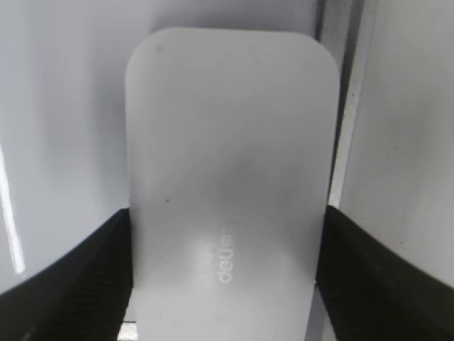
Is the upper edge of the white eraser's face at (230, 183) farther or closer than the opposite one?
closer

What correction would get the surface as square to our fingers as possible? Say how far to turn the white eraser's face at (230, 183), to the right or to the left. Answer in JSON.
{"turn": "left", "degrees": 1}

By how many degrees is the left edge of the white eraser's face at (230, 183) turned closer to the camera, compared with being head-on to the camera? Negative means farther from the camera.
3

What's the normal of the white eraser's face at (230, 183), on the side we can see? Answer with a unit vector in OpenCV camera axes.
(0.04, 0.25, -0.97)

